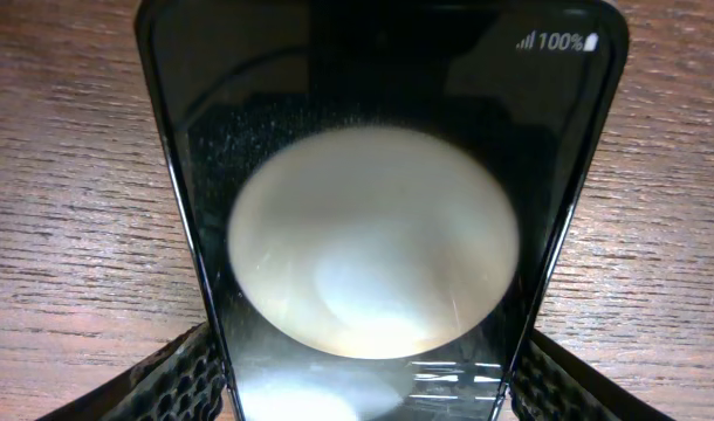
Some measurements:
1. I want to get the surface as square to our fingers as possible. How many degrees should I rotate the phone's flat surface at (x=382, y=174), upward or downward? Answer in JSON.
{"turn": "none", "degrees": 0}
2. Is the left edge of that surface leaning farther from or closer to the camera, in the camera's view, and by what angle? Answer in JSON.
{"direction": "none", "degrees": 0}
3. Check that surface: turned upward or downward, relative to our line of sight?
down
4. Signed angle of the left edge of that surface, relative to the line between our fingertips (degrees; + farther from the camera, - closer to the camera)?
0
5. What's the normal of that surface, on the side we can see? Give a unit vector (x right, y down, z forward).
[-0.05, 0.44, -0.90]
